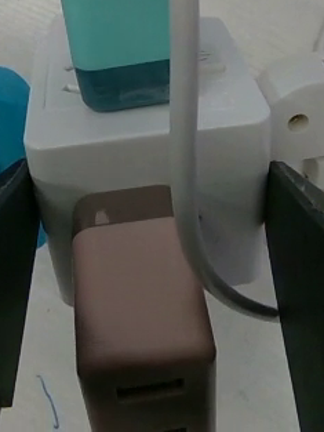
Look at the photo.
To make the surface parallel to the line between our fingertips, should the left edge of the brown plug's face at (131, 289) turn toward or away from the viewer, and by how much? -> turn it 8 degrees toward the viewer
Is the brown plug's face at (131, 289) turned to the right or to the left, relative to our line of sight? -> to the left
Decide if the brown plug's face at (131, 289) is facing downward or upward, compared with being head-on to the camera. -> upward
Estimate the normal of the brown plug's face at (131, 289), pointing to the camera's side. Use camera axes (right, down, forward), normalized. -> [-0.13, -0.47, -0.87]
